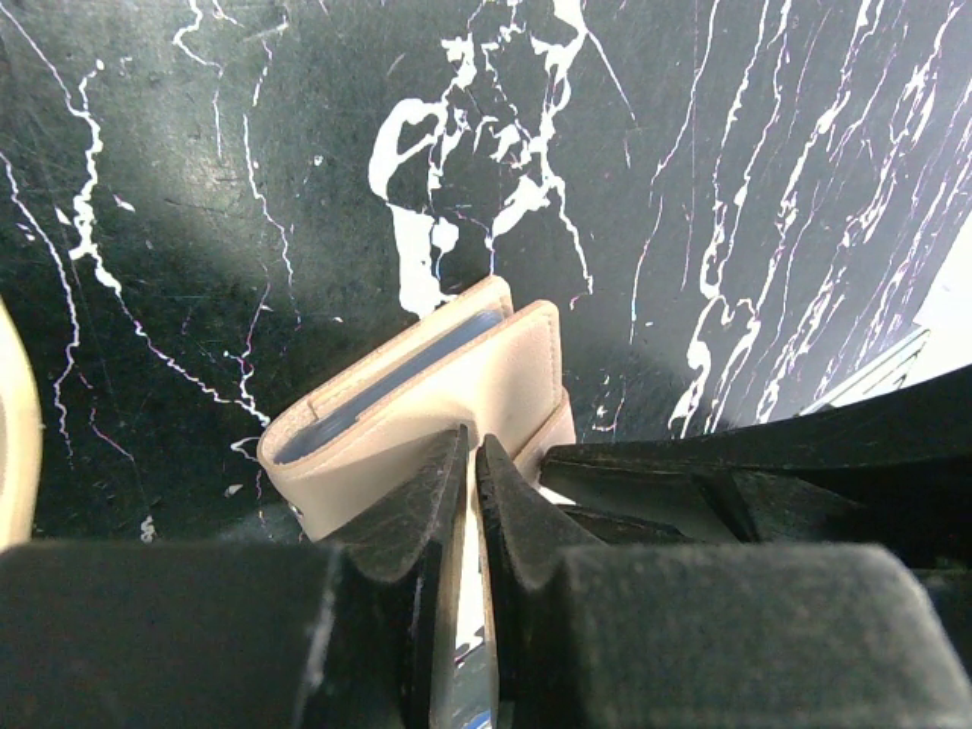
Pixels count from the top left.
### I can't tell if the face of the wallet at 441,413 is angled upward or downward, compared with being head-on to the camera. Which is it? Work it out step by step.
Normal (right, down, forward): x=0.65, y=0.44, z=-0.63
Result: Down

